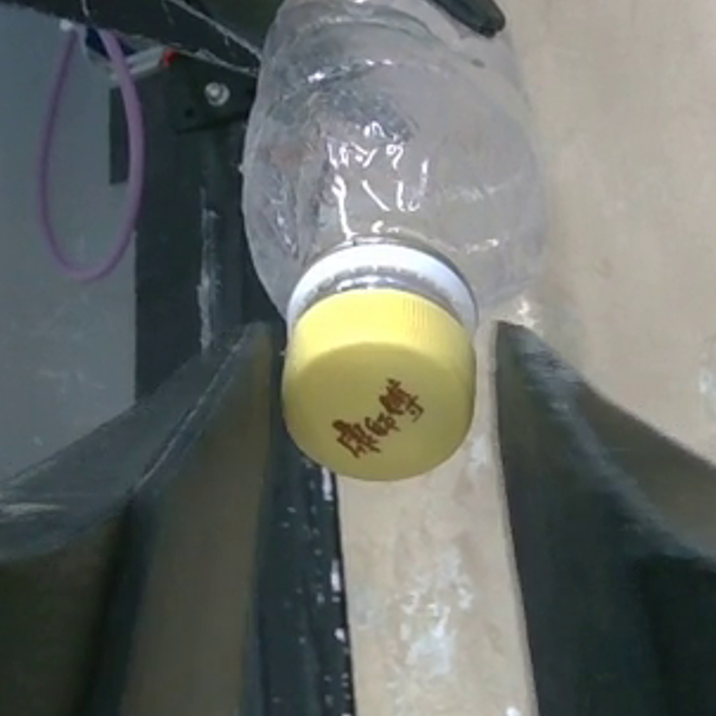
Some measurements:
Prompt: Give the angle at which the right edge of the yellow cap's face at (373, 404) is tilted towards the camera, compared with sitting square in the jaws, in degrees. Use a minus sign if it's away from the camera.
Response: 4

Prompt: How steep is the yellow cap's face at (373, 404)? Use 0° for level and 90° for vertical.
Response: 48 degrees

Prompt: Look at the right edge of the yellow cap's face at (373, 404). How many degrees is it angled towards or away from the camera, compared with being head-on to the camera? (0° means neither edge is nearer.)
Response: 6 degrees towards the camera

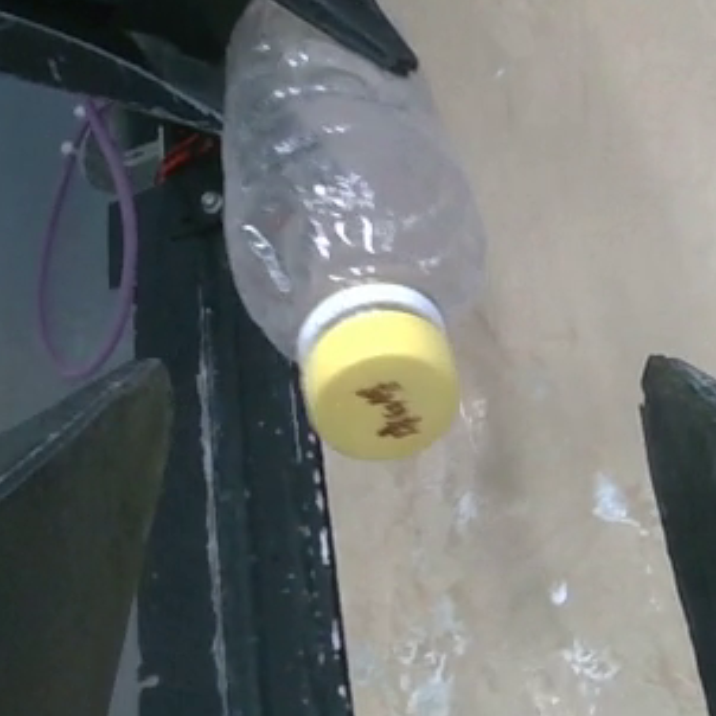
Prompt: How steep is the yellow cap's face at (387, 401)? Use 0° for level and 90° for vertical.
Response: 64 degrees

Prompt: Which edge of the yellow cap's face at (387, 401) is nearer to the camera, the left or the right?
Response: the left edge

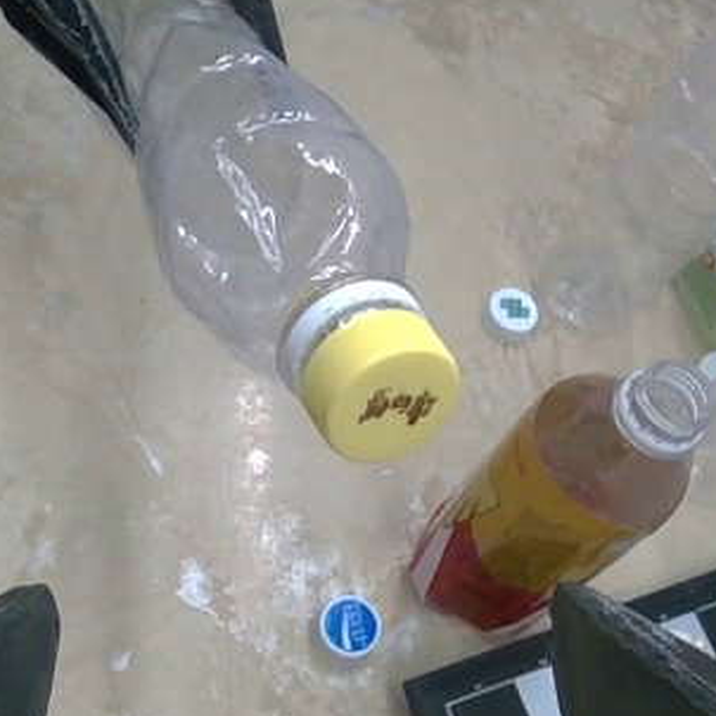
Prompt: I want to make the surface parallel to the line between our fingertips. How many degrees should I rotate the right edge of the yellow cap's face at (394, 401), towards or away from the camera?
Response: turn it 21 degrees towards the camera

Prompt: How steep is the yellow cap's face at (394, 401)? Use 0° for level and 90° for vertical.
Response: 63 degrees

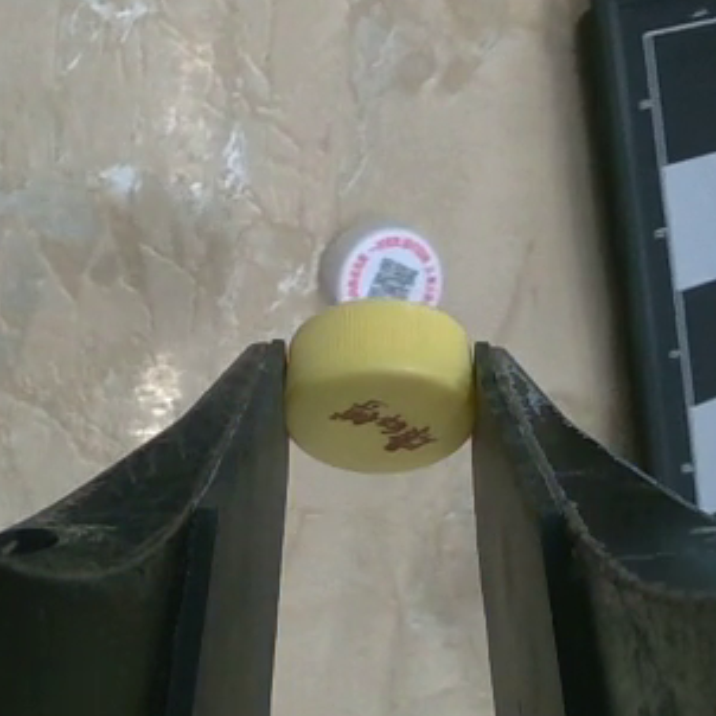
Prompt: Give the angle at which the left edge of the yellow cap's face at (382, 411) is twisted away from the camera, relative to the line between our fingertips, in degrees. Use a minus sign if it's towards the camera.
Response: 1

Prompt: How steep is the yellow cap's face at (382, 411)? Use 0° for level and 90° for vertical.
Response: 43 degrees

